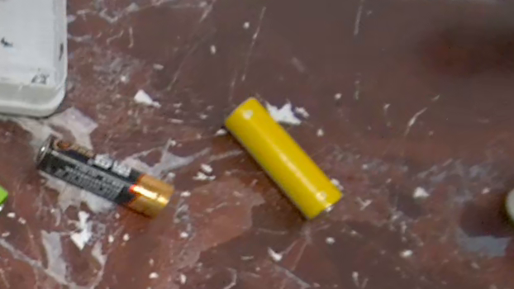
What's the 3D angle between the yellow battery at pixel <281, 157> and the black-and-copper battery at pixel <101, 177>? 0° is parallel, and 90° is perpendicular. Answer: 36 degrees
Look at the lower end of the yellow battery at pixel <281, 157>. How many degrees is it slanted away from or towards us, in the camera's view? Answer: Towards by 6 degrees
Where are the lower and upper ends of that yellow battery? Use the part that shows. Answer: <325, 210> and <238, 106>
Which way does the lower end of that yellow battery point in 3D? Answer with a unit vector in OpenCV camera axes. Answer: (0.62, 0.77, -0.13)
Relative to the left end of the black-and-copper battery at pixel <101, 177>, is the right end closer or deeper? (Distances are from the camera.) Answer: Deeper
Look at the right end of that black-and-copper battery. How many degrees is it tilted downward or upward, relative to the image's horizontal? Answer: Down by 22 degrees
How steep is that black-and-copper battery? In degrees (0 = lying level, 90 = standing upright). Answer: 1 degree
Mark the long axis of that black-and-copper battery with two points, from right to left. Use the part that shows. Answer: <168, 203> and <38, 151>
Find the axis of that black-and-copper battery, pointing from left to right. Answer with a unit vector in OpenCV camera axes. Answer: (0.84, 0.43, 0.34)
